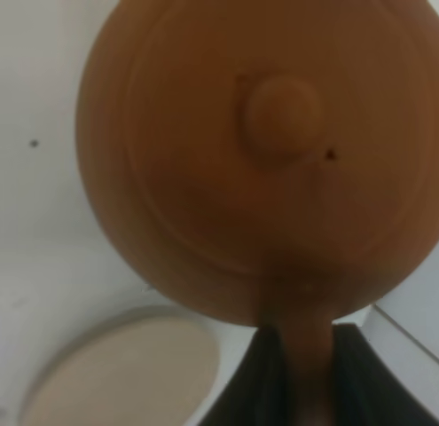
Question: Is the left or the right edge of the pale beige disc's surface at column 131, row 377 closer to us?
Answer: Left.

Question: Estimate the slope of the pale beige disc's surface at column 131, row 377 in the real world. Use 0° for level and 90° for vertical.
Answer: 1 degree.

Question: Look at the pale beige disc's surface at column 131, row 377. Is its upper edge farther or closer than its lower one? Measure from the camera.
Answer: Closer.

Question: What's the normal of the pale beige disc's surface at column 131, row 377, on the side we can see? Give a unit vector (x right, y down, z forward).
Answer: [0.54, 0.44, -0.71]

